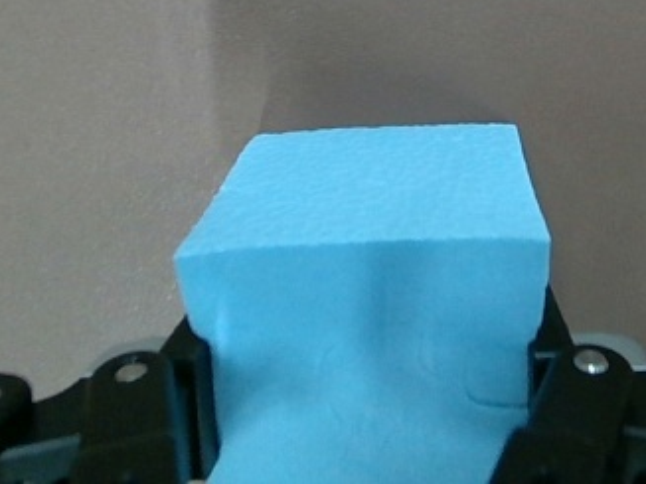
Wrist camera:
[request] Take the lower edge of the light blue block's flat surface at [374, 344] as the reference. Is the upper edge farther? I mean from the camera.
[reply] no
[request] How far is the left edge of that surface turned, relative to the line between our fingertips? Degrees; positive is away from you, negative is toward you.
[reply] -1
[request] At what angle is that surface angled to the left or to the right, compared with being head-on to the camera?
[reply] 3° left
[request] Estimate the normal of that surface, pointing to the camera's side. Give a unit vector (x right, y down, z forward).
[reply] [-0.11, 0.38, -0.92]
